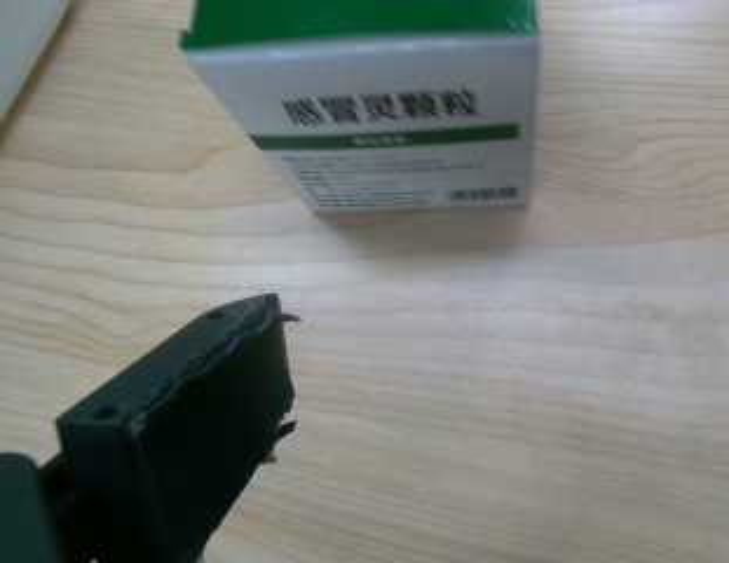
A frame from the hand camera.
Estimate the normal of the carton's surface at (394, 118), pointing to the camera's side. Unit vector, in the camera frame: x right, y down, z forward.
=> (-0.05, 0.94, -0.32)
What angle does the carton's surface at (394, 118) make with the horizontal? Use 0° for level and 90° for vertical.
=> 90°
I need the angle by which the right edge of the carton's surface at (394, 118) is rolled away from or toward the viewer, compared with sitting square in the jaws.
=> Away from the viewer by 2°
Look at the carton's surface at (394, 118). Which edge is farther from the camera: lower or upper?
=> The lower edge
